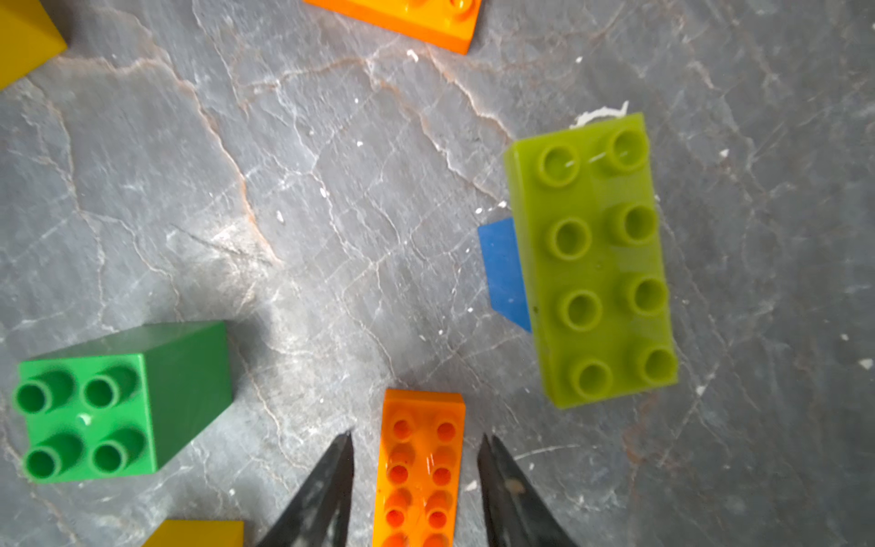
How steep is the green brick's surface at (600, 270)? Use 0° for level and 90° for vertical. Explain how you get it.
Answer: Normal (right, down, forward): [0.08, 0.07, -0.99]
Up: [0.11, 0.08, -0.99]
Result: 2°
